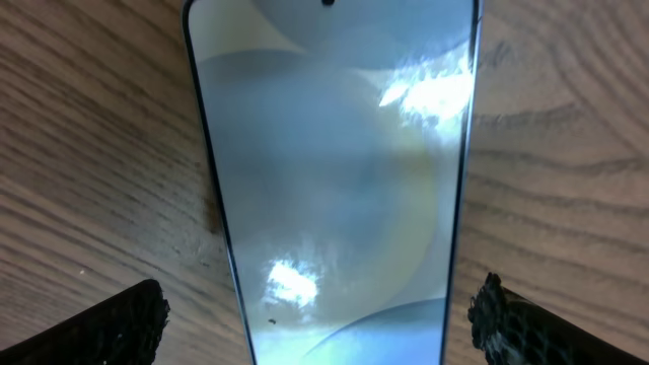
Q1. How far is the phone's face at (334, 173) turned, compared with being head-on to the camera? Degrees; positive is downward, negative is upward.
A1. 20

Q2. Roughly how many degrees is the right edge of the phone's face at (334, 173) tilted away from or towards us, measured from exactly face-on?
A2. 2 degrees away

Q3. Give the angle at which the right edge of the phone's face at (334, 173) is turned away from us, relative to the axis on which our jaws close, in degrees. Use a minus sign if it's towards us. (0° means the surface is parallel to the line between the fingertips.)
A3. 1

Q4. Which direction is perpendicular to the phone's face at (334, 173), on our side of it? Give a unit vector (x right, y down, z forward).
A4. (0.01, 0.36, -0.93)

